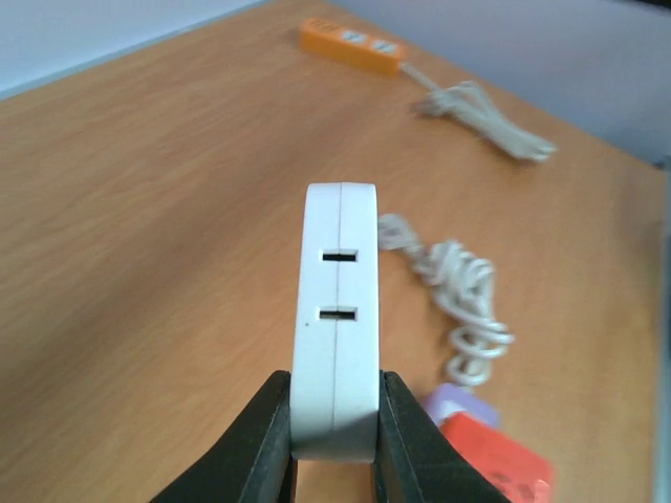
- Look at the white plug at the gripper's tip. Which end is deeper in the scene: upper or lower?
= the upper end
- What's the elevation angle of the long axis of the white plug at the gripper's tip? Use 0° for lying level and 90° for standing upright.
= 13 deg
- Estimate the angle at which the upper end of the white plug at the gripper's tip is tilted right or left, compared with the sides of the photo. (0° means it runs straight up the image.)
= right by 1 deg
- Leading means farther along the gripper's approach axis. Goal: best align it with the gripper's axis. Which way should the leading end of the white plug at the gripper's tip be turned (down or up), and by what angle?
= turn it down by 39 deg
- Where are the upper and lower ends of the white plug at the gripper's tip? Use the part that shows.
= (339, 183) and (334, 461)
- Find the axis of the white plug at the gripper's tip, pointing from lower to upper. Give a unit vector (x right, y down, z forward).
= [0.02, -0.91, 0.41]
